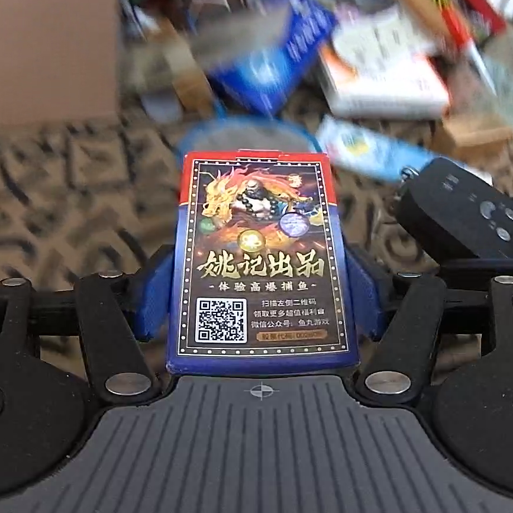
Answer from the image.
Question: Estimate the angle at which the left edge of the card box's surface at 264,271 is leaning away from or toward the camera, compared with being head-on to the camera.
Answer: 4° toward the camera.

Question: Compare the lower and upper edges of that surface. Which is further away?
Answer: The upper edge.

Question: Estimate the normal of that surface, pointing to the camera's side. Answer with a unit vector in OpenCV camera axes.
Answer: x=0.05, y=-0.51, z=-0.86

